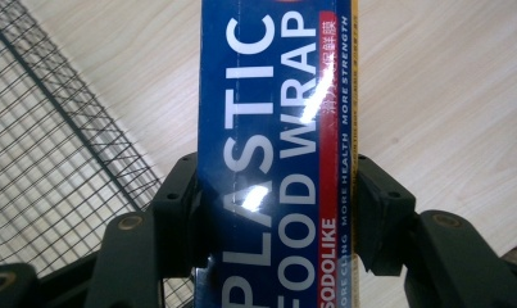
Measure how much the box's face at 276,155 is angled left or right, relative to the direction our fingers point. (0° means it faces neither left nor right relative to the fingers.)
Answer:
9 degrees left
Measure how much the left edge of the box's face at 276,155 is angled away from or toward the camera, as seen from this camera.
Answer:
2 degrees away
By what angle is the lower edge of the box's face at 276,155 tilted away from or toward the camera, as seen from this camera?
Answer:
1 degree toward
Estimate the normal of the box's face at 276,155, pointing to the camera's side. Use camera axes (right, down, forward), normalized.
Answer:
x=-0.10, y=-0.03, z=-0.99
